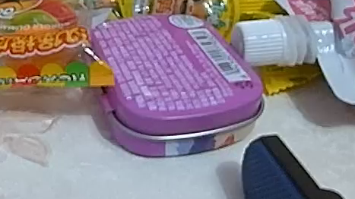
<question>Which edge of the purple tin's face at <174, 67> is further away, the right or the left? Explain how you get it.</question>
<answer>Normal (right, down, forward): x=0.12, y=-0.78, z=-0.61
Result: right</answer>
